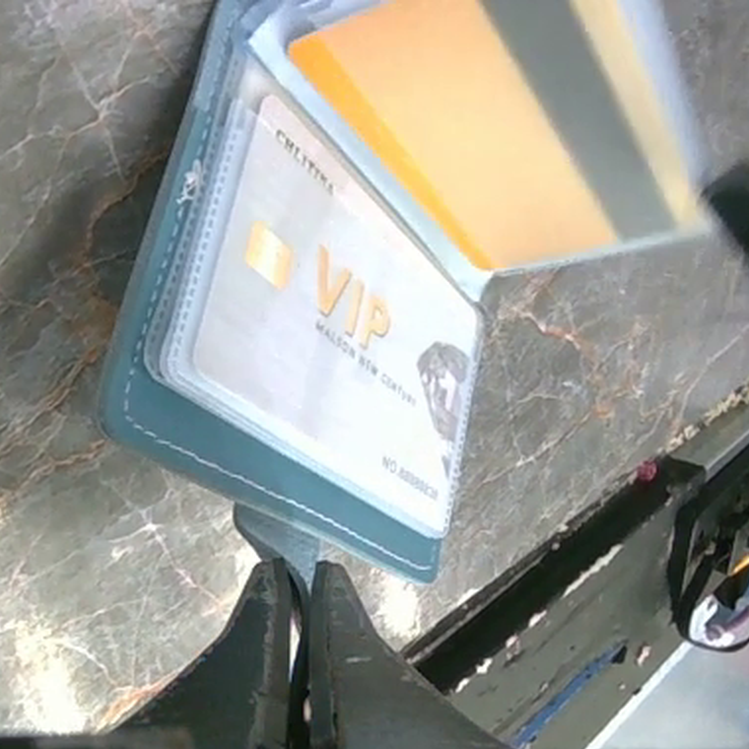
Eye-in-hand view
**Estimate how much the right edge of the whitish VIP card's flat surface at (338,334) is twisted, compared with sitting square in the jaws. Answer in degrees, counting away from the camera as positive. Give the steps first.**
Normal (right, down, forward): x=0.82, y=-0.04, z=-0.57
Line between the fingertips: x=1.00, y=0.00, z=0.07
Result: 51

